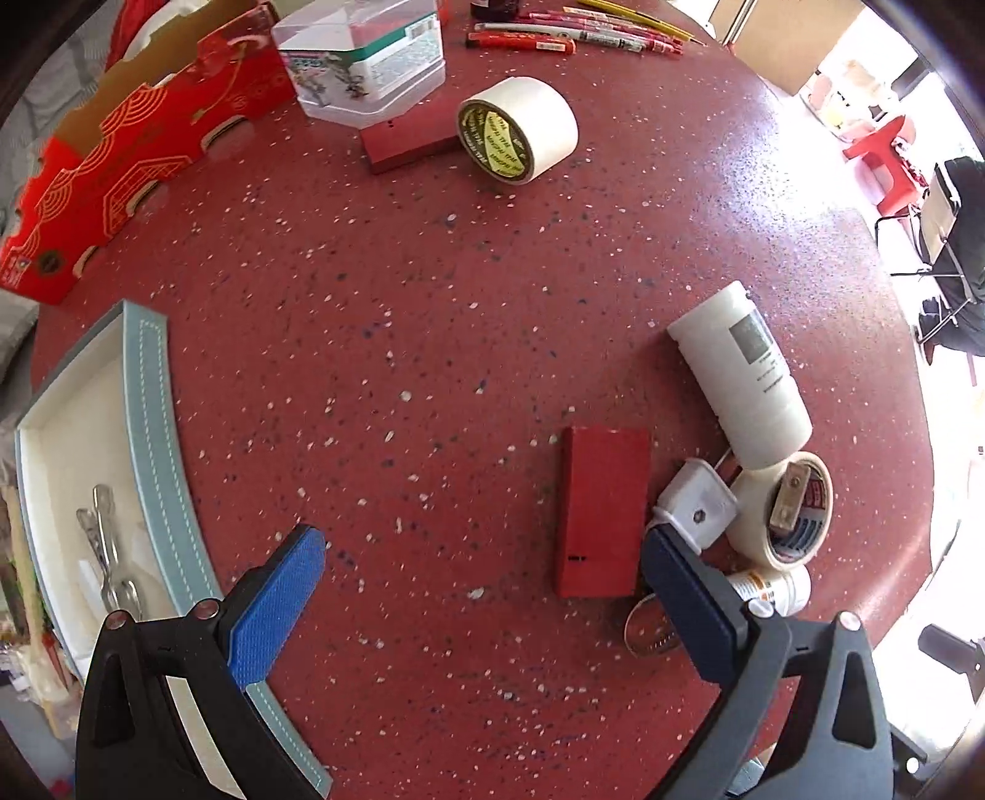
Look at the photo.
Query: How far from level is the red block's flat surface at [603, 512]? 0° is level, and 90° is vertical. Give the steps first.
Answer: Normal (right, down, forward): [0.01, -0.13, -0.99]
Up: [0.02, -0.13, -0.99]
Result: 1 degree
